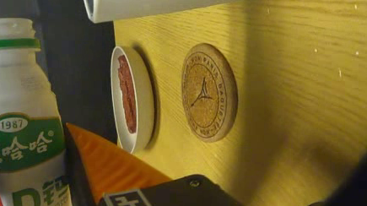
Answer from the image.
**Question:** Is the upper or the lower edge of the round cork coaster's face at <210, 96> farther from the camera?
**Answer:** lower

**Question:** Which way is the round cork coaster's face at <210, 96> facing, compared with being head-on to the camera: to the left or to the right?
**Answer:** left

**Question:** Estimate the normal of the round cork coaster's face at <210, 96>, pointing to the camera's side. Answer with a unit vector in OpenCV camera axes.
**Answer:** (-0.89, 0.14, -0.43)

